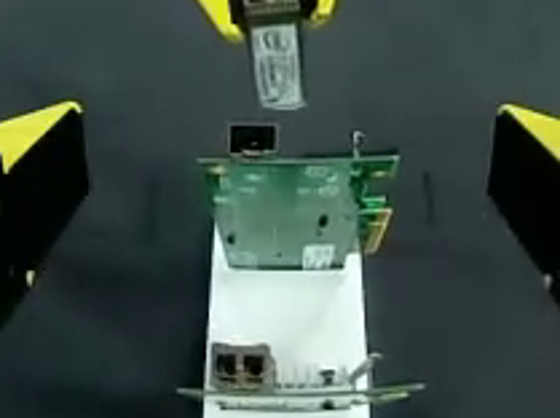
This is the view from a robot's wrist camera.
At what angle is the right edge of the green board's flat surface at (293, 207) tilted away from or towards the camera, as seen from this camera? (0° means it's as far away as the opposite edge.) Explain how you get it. Normal (right, down, forward): [0.00, 0.93, -0.38]
Result: away from the camera by 2 deg
